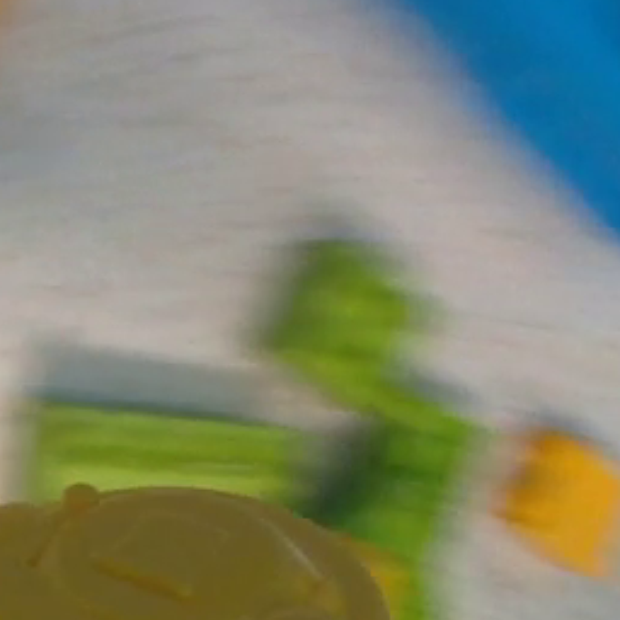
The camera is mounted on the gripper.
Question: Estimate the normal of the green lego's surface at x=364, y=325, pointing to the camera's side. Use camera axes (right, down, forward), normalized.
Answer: [0.61, 0.04, -0.79]

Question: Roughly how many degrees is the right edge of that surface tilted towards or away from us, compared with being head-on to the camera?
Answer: away by 41 deg

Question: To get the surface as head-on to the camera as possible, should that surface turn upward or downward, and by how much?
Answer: turn it up by 4 deg

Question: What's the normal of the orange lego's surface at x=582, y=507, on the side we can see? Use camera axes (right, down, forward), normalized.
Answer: [0.62, 0.06, -0.78]

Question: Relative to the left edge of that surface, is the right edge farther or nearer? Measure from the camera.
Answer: farther

